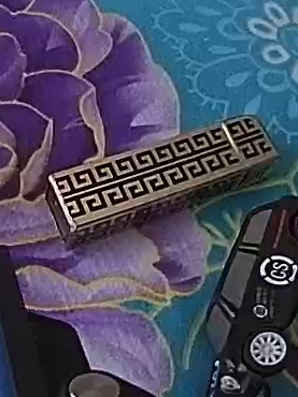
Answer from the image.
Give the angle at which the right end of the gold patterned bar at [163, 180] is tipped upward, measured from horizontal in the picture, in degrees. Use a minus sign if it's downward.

19

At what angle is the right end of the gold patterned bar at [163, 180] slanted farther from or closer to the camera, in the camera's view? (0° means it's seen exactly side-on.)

Farther from the camera by 27°.

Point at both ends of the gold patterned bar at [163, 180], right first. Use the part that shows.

[273, 140] and [51, 216]

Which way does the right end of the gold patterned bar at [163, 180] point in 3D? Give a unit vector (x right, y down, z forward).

[0.87, -0.29, 0.41]

